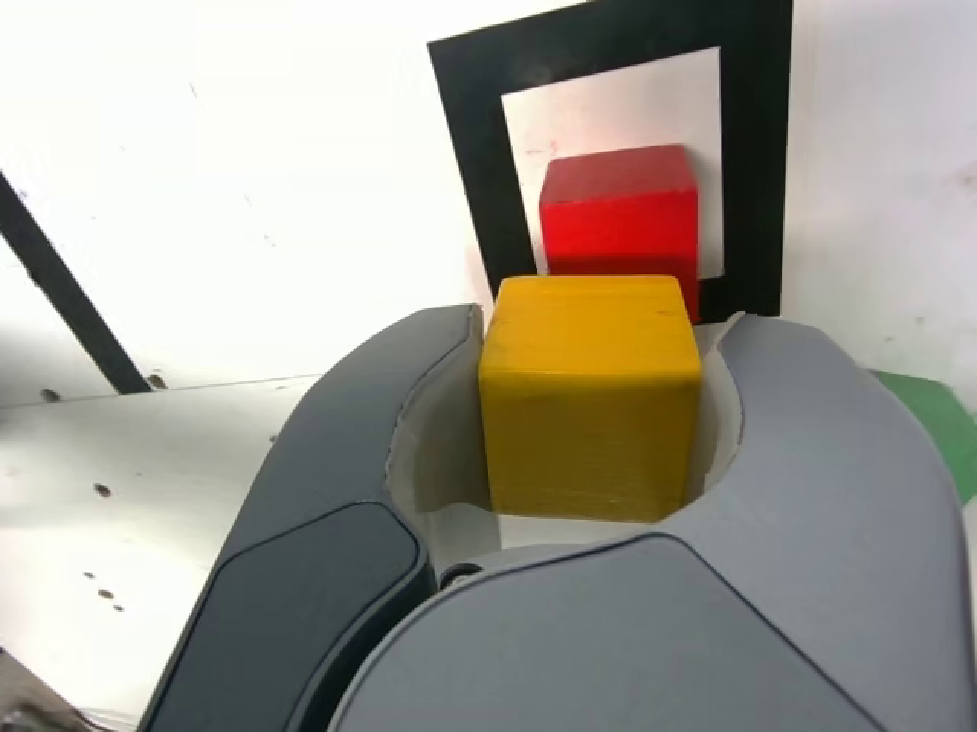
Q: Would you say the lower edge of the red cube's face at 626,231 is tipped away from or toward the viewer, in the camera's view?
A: Away.
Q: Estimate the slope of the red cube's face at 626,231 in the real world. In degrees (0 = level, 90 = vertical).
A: 0°.
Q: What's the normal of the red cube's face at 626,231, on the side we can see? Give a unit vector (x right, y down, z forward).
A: [-0.15, 0.58, -0.80]
